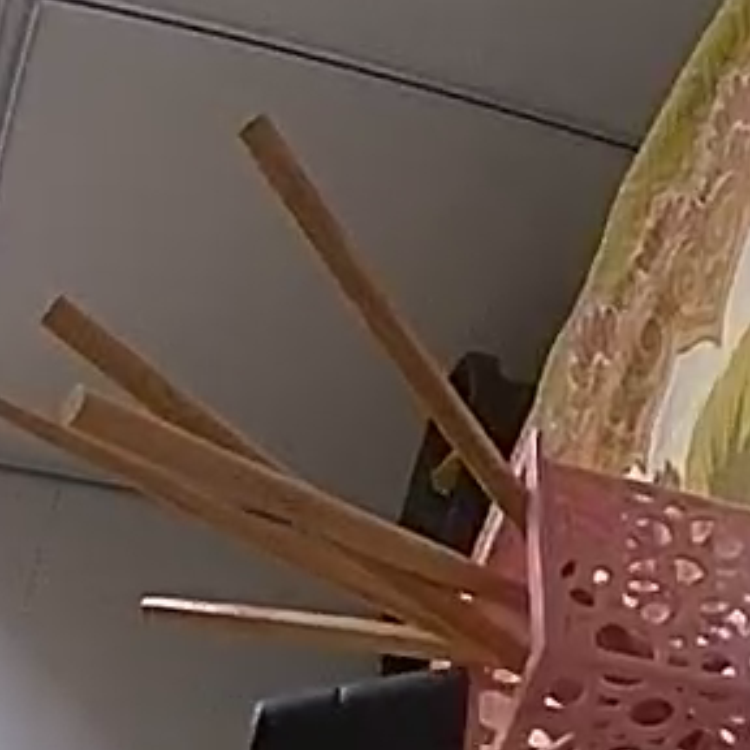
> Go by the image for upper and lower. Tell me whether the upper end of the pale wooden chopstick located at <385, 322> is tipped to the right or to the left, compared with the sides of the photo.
to the left
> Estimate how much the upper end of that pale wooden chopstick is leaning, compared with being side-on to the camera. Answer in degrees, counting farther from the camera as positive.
1
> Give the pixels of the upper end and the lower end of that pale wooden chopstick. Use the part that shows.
<249, 119> and <529, 523>
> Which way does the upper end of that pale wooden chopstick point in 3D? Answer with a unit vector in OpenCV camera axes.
[-0.61, -0.80, 0.00]
